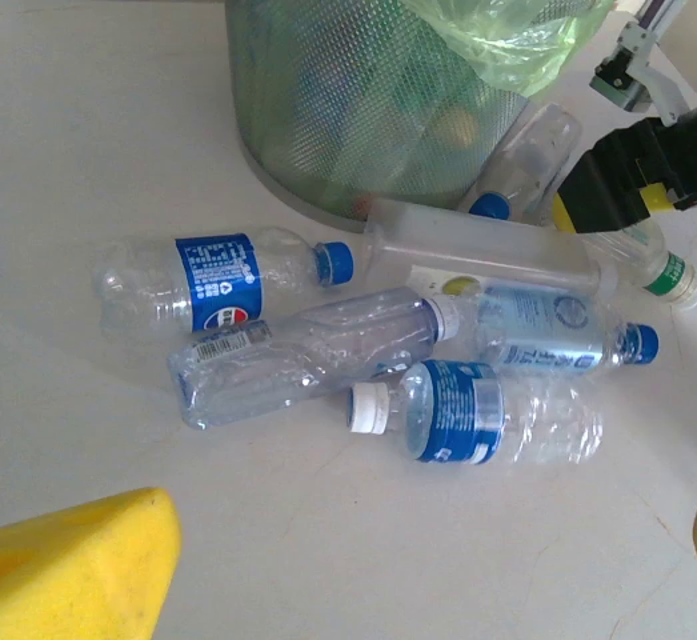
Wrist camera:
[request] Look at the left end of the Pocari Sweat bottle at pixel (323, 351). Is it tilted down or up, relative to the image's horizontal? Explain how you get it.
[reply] Ends: left (176, 392); right (456, 313)
Result: Down
